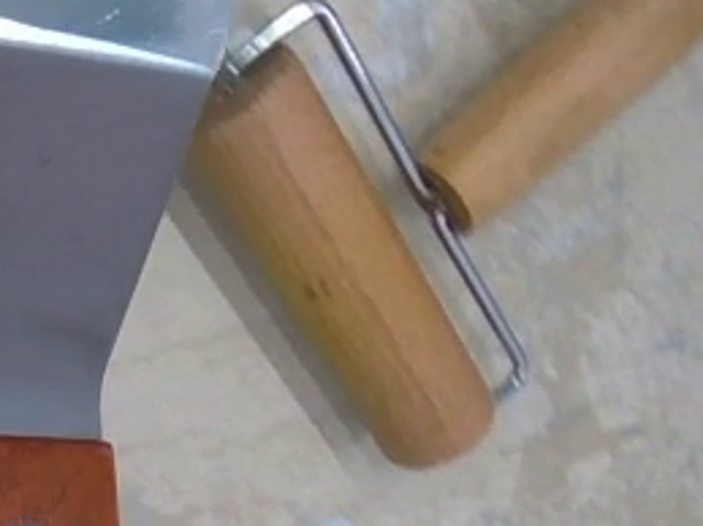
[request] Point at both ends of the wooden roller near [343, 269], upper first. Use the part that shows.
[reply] [227, 80] and [458, 456]
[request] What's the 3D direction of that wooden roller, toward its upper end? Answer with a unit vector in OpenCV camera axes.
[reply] [-0.46, -0.75, -0.49]
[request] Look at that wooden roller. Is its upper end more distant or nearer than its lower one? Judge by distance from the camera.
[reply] nearer
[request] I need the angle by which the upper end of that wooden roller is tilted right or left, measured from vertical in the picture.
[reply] left by 31°
